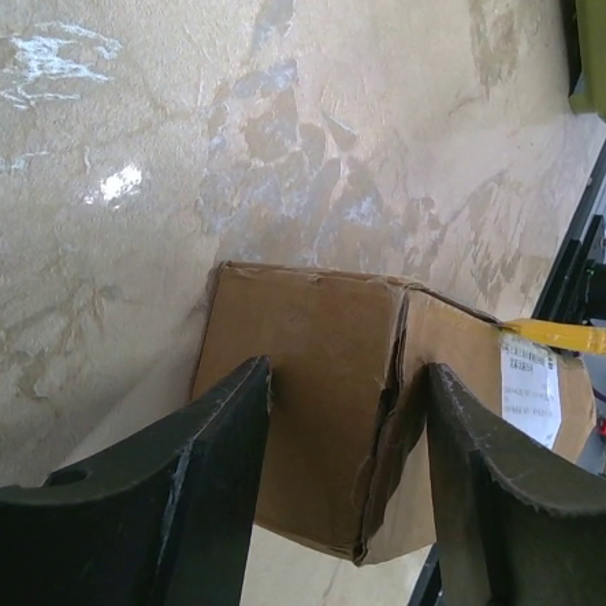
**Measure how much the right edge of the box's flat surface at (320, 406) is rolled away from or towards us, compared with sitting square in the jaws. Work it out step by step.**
Normal (right, down, forward): [-0.61, -0.16, -0.78]
Line between the fingertips: [0.99, 0.01, -0.12]
Result: towards us by 31 degrees

